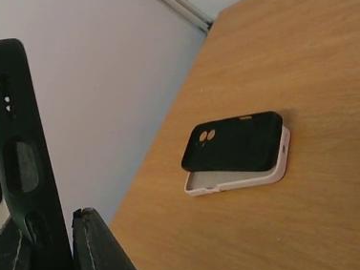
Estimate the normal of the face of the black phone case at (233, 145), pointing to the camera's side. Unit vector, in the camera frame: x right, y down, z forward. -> (-0.73, -0.50, -0.47)
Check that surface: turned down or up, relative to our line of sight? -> up
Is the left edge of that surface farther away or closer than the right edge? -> farther away
